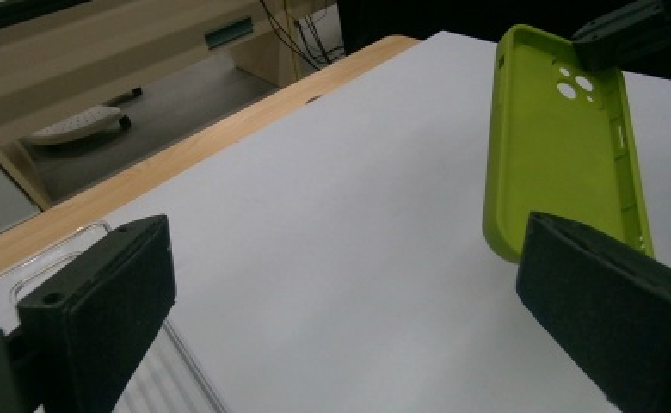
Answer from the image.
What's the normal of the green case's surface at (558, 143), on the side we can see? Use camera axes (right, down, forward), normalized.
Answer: (0.24, -0.41, -0.88)
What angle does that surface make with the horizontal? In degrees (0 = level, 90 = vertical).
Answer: 28 deg
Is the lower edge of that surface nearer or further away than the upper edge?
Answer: nearer
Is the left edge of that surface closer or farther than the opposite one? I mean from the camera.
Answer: closer
